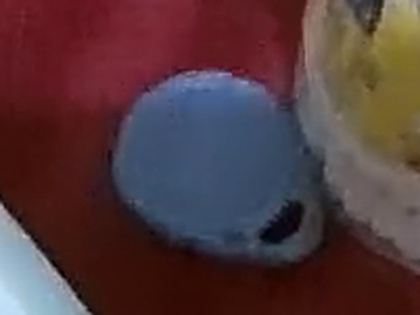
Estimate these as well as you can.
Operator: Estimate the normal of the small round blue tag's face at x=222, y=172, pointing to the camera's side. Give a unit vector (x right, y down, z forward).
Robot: (0.04, -0.45, -0.89)
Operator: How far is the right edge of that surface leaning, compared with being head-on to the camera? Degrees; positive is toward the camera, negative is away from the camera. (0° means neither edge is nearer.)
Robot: -3
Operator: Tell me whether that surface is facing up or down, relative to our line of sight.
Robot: up
